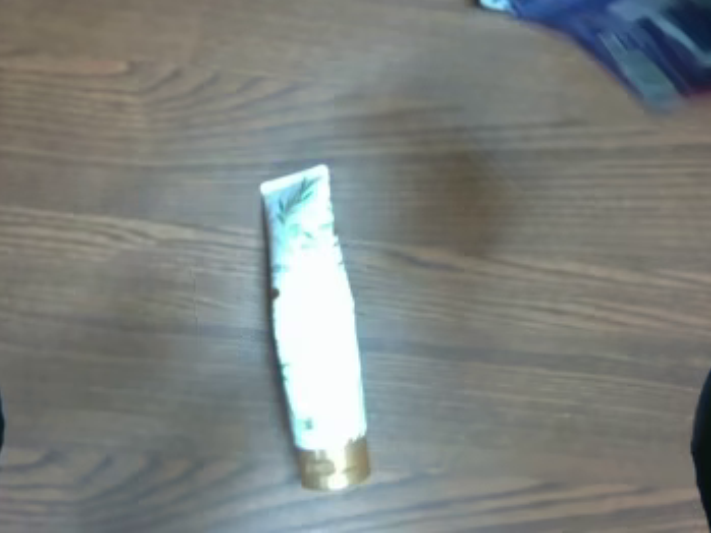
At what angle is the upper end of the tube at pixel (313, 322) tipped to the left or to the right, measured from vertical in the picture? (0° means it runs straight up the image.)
8 degrees left
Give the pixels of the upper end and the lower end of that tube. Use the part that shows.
(292, 169) and (337, 489)
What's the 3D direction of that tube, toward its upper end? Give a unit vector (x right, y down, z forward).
x=-0.15, y=-0.99, z=0.00
